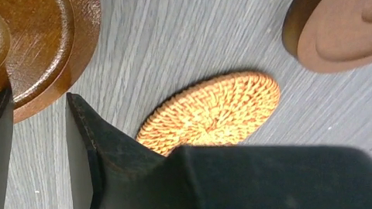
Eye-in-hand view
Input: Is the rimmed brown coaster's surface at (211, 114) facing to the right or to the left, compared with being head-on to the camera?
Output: right
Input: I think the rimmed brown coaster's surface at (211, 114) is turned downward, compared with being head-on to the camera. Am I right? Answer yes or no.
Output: yes
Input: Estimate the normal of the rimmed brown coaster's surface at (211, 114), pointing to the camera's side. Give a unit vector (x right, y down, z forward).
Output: x=0.45, y=0.75, z=-0.48
